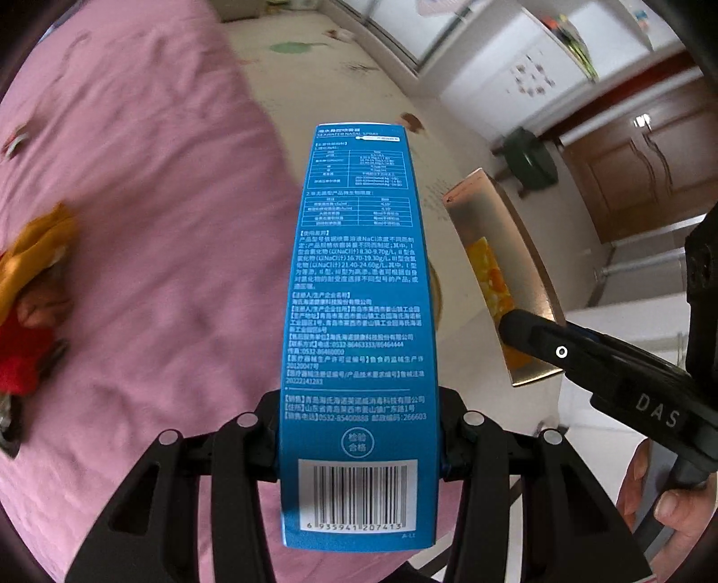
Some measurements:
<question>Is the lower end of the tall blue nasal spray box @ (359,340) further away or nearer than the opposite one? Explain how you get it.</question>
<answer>Ends: lower (362,555); upper (356,122)
Axis, upper to lower (right, down, forward): x=0.01, y=0.92, z=-0.40
Result: nearer</answer>
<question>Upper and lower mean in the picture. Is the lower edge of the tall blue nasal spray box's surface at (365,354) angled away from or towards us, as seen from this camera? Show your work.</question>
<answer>Normal (right, down, forward): x=-0.01, y=-0.40, z=-0.92
Result: towards</answer>
